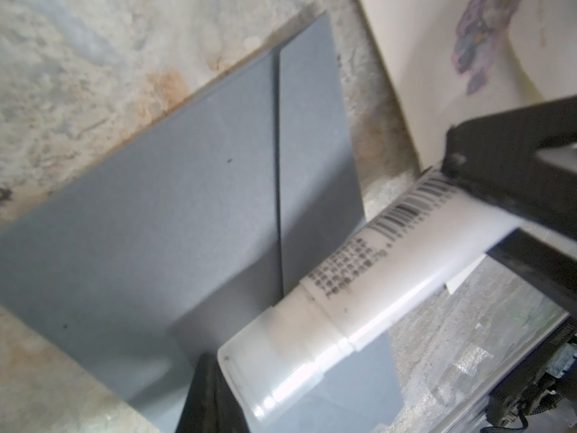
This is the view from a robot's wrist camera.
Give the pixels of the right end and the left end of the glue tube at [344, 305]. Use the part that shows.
[472, 189] and [238, 402]
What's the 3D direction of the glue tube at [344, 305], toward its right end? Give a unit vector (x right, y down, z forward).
(0.70, -0.71, 0.08)
